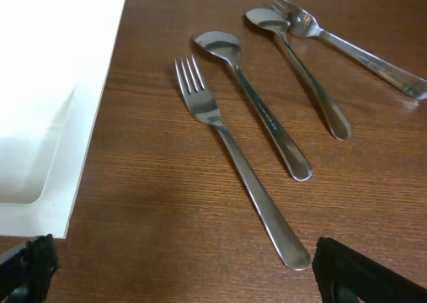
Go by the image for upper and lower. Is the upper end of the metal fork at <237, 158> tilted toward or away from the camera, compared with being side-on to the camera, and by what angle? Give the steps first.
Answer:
Ends: upper <175, 59>; lower <304, 268>
Axis, lower to upper (right, down, forward): [-0.46, -0.80, 0.39]
Result: Away by 23°
